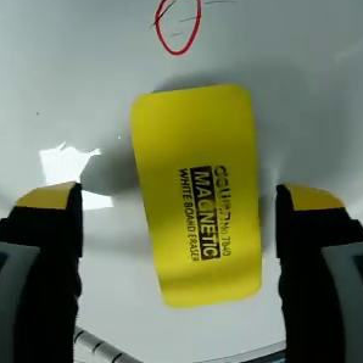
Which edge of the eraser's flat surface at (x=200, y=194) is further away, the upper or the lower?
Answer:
lower
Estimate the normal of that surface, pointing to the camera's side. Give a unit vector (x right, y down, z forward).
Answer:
(0.01, 0.28, -0.96)
